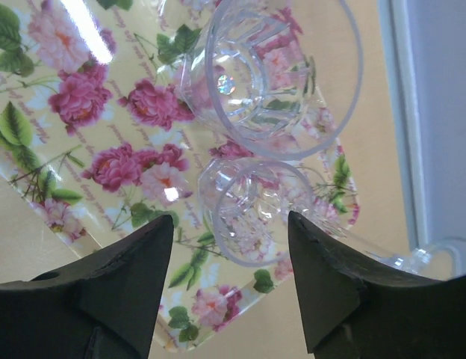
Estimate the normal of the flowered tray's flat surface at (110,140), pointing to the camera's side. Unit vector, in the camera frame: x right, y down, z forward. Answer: [0.35, 0.24, -0.91]
